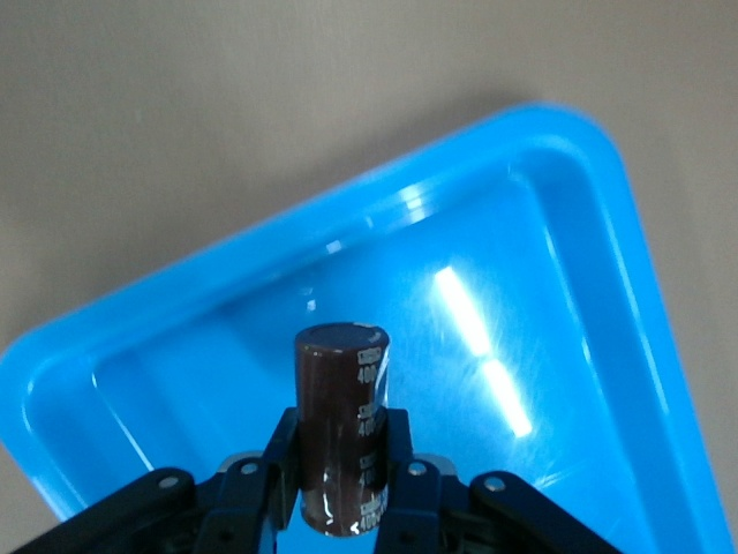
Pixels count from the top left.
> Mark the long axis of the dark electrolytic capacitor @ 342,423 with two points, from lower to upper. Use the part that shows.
344,536 and 341,323
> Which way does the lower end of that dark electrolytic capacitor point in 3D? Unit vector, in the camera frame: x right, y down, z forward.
(0.00, 0.98, 0.18)
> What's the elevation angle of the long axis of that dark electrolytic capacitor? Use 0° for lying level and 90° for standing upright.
1°
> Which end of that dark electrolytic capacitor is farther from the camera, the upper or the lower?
The lower end
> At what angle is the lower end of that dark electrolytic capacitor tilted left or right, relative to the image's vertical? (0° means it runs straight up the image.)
Right by 1°
